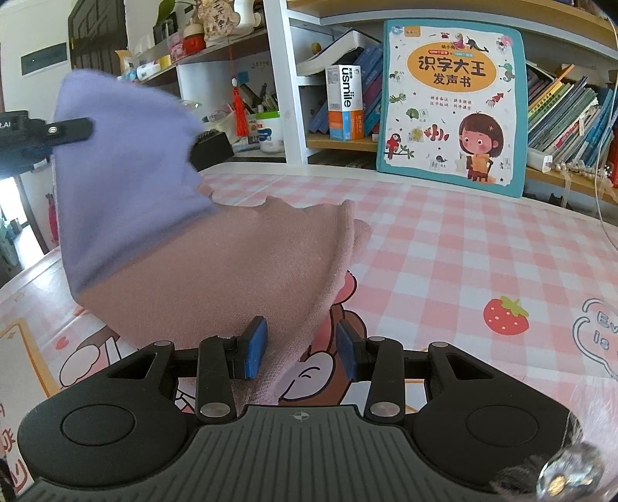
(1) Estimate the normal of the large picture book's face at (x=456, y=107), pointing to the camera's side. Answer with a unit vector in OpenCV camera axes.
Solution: (-0.52, 0.20, -0.83)
